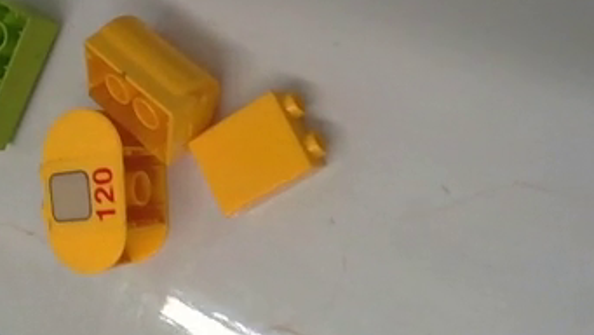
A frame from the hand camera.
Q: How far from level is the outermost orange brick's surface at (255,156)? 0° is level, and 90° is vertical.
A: 1 degree.
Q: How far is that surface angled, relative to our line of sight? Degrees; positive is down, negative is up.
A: -1
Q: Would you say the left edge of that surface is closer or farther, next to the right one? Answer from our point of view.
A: Farther.
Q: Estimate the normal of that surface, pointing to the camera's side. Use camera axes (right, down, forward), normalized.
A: [-0.34, 0.00, -0.94]
